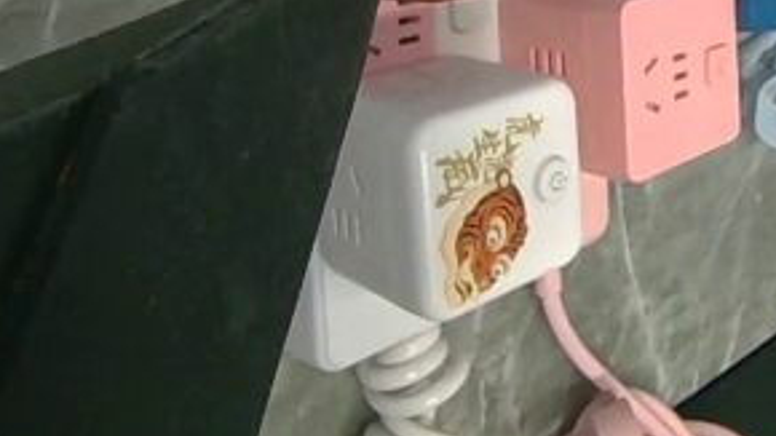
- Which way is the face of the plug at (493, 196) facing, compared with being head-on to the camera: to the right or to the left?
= To the right
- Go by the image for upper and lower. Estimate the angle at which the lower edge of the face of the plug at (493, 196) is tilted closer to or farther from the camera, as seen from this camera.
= 16 degrees farther from the camera
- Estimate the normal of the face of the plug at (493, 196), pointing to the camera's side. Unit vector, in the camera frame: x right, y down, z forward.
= (0.54, 0.23, -0.81)
